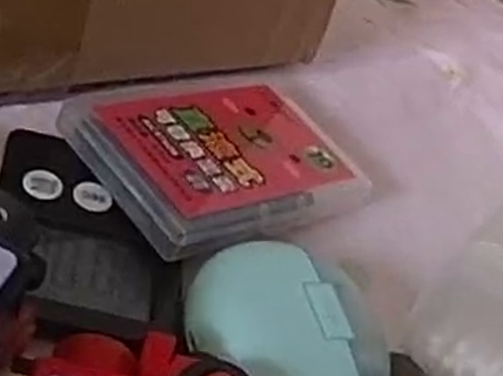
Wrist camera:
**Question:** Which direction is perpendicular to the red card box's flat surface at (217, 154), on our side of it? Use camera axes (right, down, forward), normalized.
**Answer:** [0.45, -0.71, -0.53]

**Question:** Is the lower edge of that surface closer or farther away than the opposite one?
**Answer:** Closer

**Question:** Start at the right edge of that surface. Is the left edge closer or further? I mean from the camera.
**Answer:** Closer

